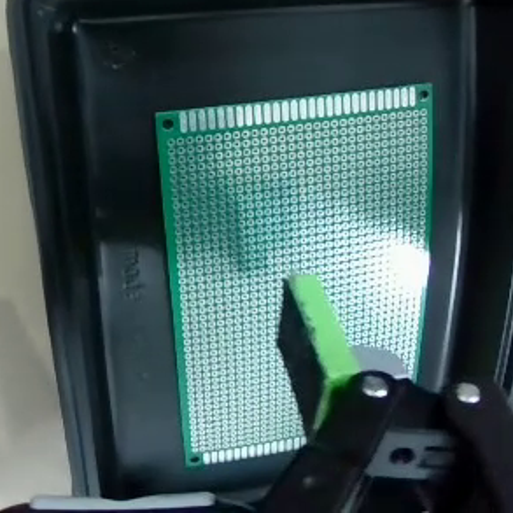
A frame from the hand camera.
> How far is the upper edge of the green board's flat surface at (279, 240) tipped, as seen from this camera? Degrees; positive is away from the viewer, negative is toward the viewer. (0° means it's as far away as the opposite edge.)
-23
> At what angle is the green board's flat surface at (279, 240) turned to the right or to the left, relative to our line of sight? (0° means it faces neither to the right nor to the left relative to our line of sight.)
right by 17°
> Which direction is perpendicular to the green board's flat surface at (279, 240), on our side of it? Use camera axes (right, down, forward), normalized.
[0.23, 0.40, -0.89]
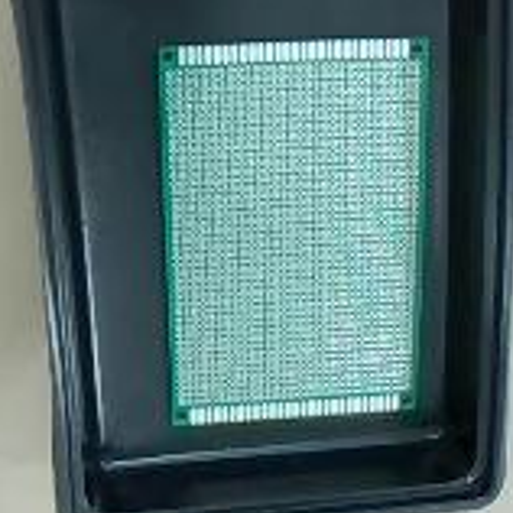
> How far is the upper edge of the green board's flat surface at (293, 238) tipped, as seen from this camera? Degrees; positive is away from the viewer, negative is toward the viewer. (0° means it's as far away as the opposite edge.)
-17
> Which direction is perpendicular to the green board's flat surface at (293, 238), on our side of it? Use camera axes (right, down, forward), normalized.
[0.14, 0.30, -0.94]
